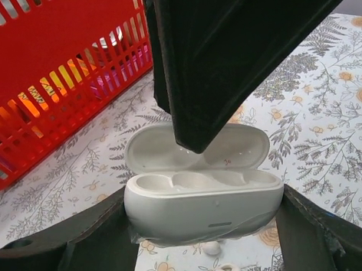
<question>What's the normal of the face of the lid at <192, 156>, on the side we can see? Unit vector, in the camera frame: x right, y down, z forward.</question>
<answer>[0.26, 0.14, -0.96]</answer>
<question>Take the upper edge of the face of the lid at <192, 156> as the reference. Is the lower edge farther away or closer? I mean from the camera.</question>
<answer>farther away</answer>
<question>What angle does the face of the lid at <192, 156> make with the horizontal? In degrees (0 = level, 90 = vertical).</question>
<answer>58°</answer>
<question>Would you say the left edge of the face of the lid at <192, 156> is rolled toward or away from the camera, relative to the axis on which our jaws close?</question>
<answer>toward</answer>
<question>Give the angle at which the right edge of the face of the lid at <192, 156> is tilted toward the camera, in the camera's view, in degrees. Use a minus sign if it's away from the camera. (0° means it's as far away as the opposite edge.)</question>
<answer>-18</answer>
